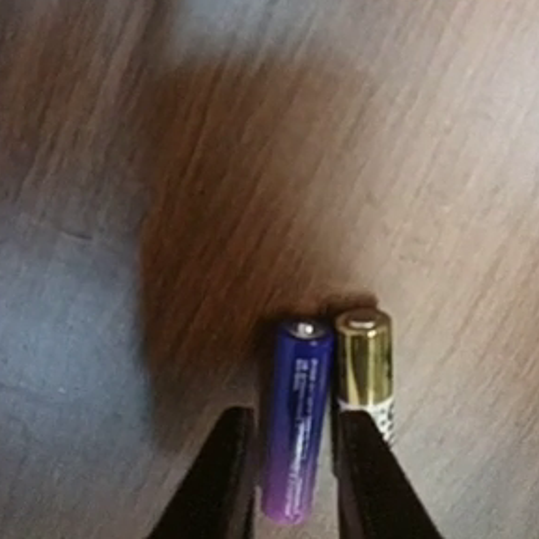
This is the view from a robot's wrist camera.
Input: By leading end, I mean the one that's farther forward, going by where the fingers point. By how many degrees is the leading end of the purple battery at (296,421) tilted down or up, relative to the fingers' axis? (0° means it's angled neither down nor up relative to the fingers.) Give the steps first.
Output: Ends: upper (309,319); lower (282,523)
Axis, lower to upper (right, down, forward): [0.10, -0.95, -0.30]
Fingers: [0.04, -0.63, 0.78]
Result: up by 69 degrees
